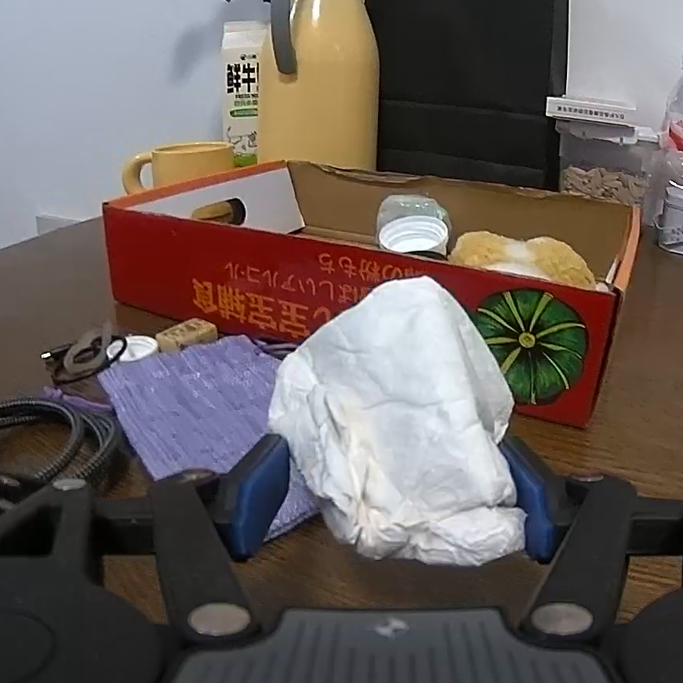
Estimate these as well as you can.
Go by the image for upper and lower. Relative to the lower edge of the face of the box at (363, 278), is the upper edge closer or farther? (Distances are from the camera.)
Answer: Closer.
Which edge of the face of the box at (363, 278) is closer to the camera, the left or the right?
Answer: The right edge.
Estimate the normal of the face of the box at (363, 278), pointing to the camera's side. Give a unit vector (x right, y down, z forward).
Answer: (-0.49, 0.42, -0.77)
